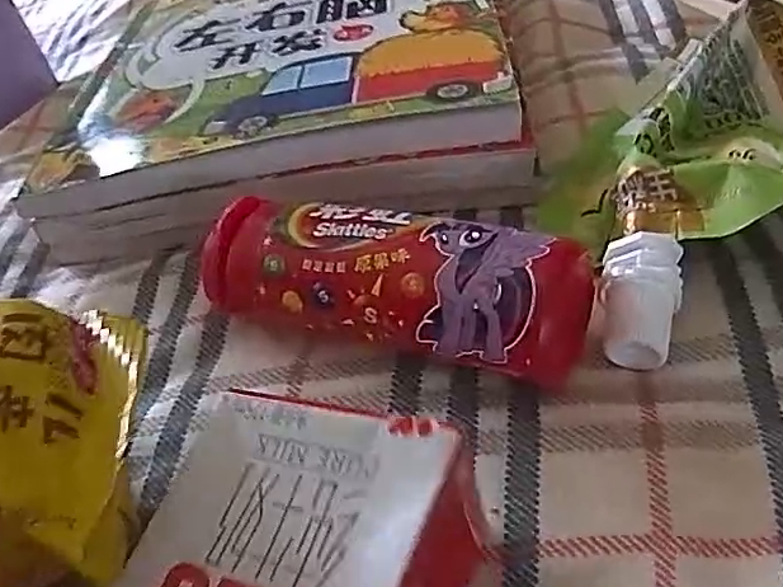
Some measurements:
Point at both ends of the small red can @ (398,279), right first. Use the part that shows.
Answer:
(590,319) and (202,249)
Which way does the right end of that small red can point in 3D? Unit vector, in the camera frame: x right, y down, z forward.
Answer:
[0.87, 0.16, -0.46]
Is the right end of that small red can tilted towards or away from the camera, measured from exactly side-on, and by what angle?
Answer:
Towards the camera by 29 deg.
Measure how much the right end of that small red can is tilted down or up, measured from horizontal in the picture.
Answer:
Down by 10 deg.
